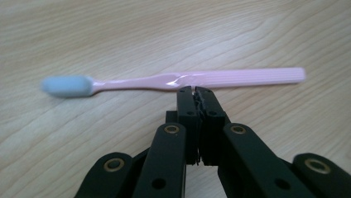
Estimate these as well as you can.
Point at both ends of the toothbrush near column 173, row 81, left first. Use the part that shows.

column 41, row 89 and column 305, row 74

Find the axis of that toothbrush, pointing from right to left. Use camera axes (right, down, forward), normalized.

(-0.98, 0.07, -0.19)

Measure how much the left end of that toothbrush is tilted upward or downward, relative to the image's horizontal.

downward by 3 deg

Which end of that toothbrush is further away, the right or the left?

the right end

